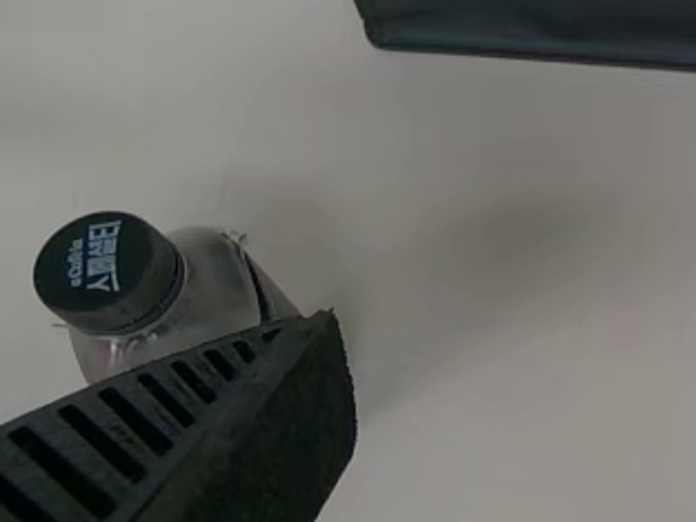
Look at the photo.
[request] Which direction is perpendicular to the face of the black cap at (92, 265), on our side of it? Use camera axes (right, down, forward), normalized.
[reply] (-0.27, -0.43, -0.86)
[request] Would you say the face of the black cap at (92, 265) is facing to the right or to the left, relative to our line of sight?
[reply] To the left.
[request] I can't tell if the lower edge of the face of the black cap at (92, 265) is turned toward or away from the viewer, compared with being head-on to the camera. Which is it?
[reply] Toward the viewer.
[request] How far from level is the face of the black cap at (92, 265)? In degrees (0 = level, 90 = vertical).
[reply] 1°.
